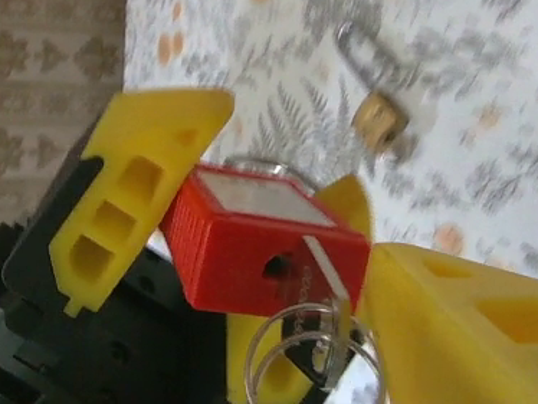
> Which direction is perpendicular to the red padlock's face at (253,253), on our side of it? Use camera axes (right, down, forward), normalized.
[0.31, 0.30, -0.90]
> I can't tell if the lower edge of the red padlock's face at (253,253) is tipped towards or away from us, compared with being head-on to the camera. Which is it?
away
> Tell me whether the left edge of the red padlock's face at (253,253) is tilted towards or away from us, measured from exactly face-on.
towards
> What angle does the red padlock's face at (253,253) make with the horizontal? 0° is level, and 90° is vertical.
76°
